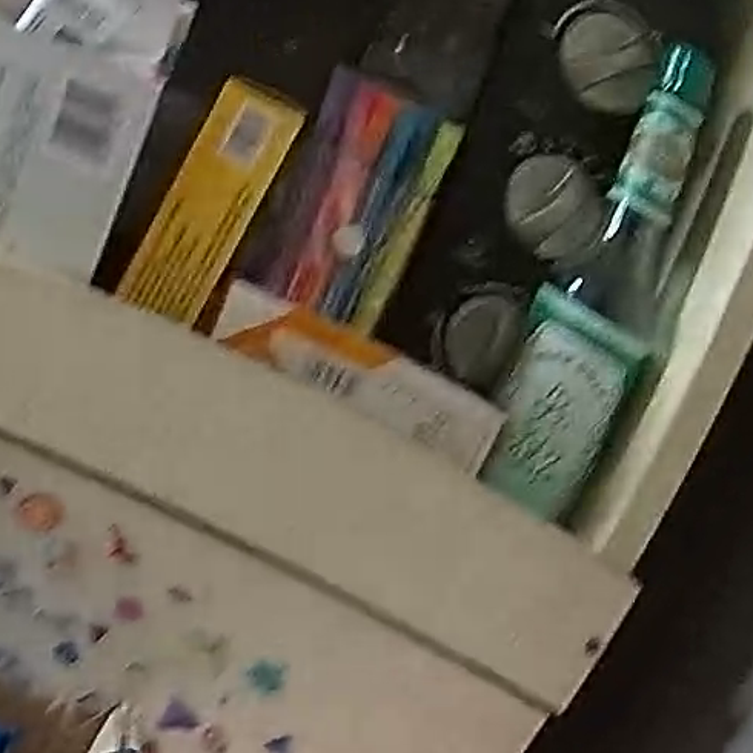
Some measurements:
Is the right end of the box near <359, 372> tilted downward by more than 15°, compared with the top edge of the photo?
yes
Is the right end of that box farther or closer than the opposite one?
farther
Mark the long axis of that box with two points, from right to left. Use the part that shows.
<492, 445> and <222, 305>
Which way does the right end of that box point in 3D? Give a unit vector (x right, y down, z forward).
(0.87, 0.42, 0.28)
